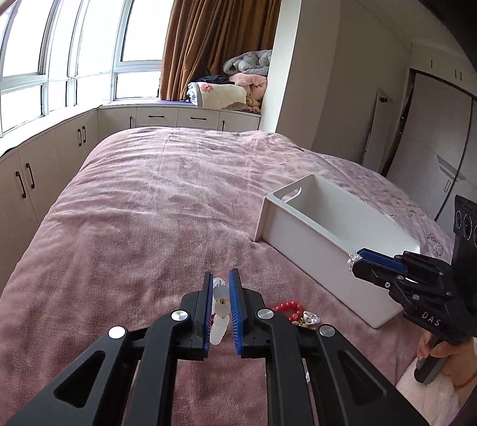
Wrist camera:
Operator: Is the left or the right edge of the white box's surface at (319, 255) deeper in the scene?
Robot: the left edge
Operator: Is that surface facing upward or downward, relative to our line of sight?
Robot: downward
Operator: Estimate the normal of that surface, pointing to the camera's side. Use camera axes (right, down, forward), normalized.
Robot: x=-0.72, y=0.43, z=-0.55
